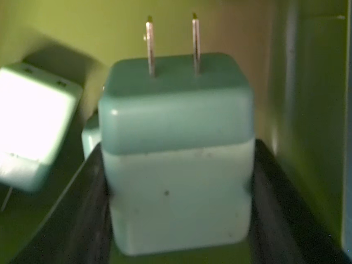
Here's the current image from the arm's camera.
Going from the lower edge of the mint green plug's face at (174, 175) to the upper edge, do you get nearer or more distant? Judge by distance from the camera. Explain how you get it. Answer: Normal (right, down, forward): (0.09, 0.50, -0.86)
Result: Nearer.
